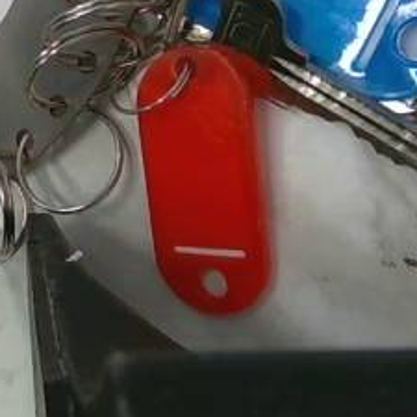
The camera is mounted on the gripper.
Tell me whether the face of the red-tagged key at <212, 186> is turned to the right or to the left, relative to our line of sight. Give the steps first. Normal (right, down, forward): [-0.38, 0.30, -0.87]
Result: to the left
